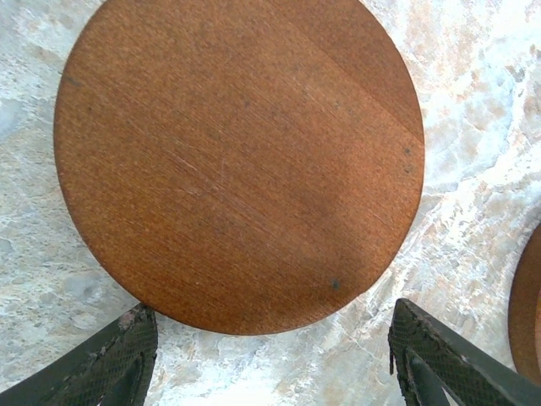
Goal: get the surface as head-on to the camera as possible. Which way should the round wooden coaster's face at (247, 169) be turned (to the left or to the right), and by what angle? turn it 14° left
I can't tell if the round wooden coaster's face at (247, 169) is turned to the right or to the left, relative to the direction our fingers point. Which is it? right
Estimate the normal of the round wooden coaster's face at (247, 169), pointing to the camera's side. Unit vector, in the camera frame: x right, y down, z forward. (0.30, 0.06, -0.95)
